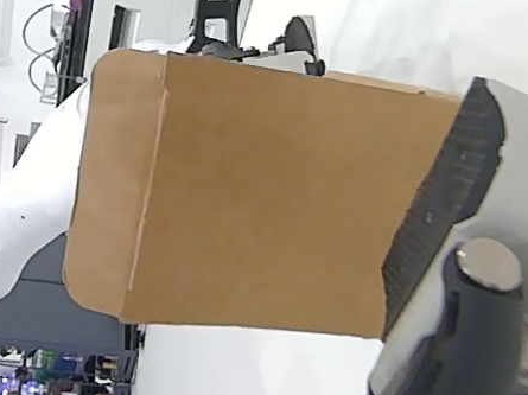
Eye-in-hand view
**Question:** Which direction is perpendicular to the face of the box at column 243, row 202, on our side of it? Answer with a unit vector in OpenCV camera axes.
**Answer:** x=0.23, y=0.34, z=-0.91

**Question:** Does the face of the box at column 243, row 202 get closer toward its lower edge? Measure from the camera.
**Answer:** no

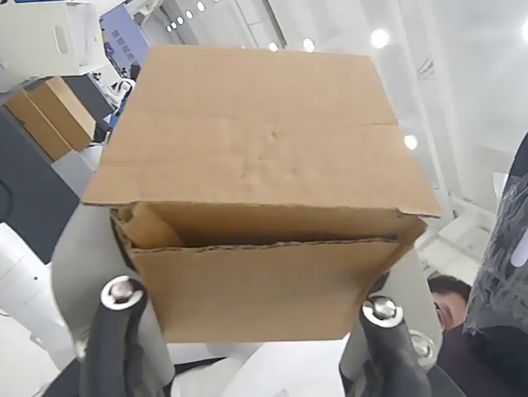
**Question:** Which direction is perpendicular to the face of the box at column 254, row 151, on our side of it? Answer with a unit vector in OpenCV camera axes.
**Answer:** x=0.06, y=-0.66, z=-0.75

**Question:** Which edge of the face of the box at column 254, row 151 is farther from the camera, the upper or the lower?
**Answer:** upper

